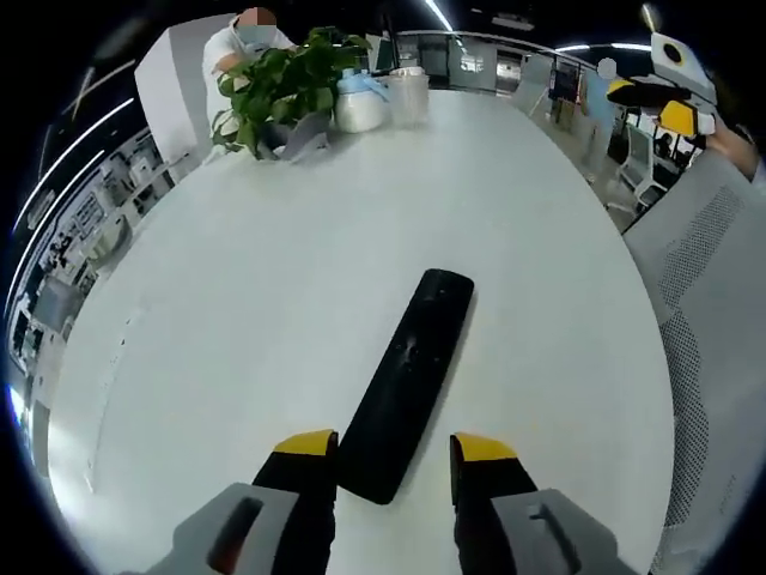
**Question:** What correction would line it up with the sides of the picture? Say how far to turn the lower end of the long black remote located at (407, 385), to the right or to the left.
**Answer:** Turn it 23° to the right.

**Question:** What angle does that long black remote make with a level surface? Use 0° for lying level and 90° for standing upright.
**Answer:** 0°.

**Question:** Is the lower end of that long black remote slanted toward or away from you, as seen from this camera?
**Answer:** Toward me.

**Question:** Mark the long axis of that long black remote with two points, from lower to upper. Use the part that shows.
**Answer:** (357, 495) and (451, 271)

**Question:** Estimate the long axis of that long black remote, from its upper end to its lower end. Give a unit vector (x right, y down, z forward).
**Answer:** (-0.41, 0.74, -0.54)

